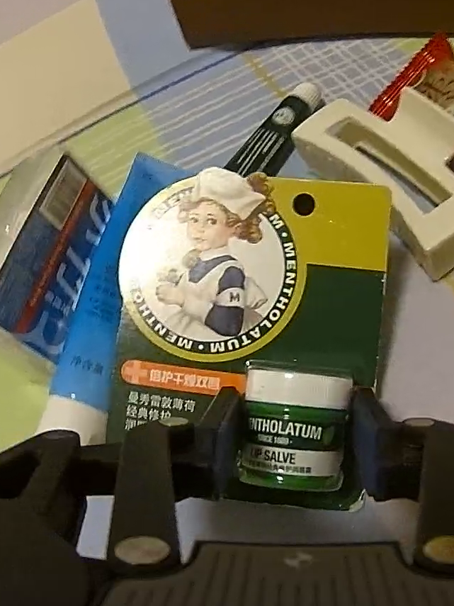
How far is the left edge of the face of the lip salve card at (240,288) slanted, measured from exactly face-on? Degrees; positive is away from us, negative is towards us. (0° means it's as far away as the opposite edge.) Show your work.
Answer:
Normal (right, down, forward): (-0.14, -0.14, -0.98)
Result: 7
